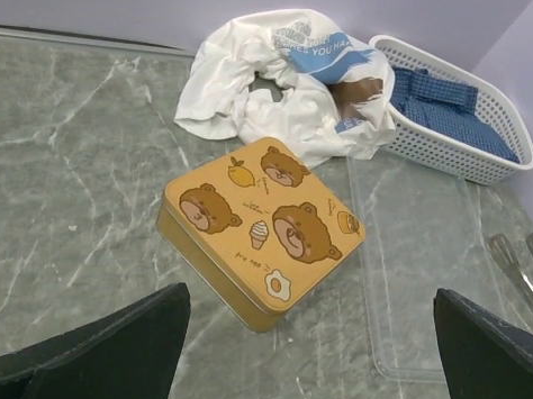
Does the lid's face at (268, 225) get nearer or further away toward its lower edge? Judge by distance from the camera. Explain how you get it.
Normal (right, down, forward): [0.35, -0.58, -0.74]
Result: nearer

